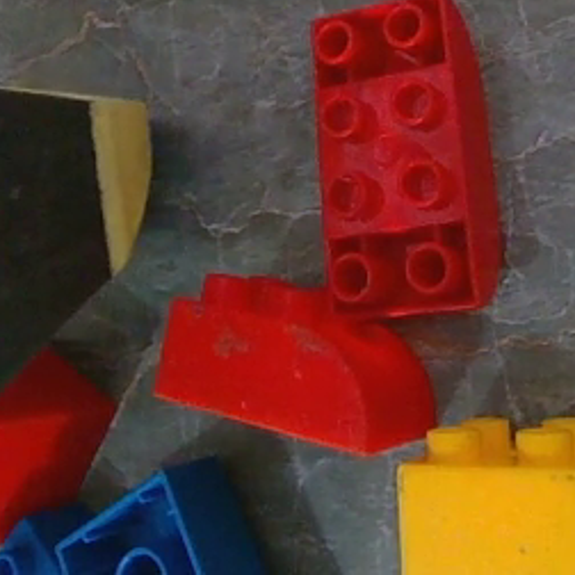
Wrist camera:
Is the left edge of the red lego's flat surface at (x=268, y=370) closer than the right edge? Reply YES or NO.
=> NO
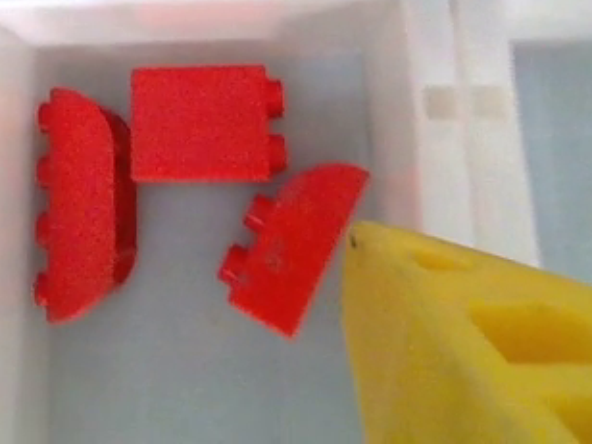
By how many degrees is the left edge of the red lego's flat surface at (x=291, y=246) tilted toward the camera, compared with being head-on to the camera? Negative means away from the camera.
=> 1
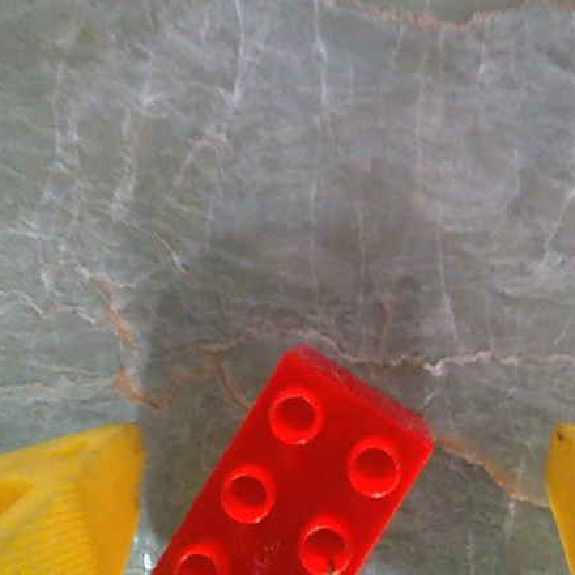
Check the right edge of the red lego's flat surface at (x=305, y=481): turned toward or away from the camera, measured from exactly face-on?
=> Toward.
